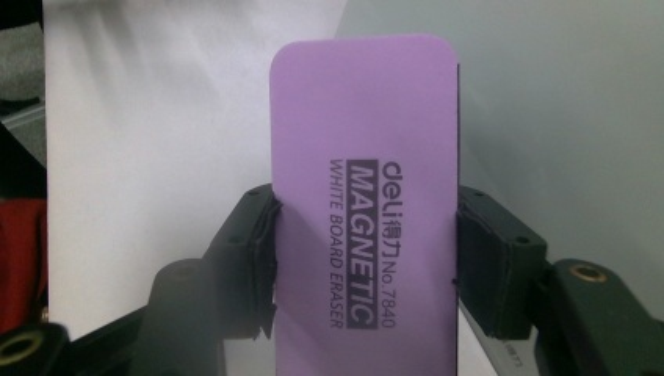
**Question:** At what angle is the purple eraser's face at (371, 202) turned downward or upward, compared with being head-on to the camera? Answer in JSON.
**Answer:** {"direction": "down", "degrees": 5}

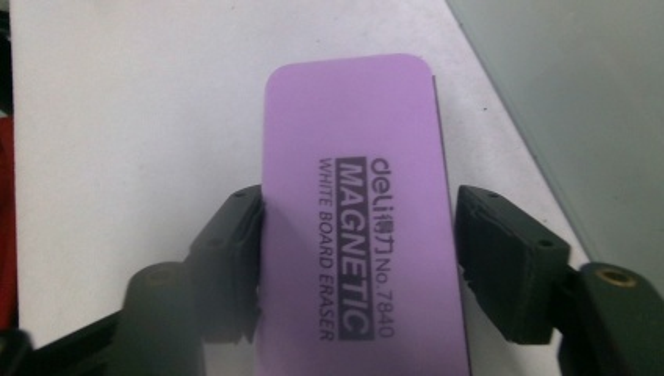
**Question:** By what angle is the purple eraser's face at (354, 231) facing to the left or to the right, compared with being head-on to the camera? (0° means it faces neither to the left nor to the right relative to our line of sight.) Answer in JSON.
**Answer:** {"direction": "left", "degrees": 3}

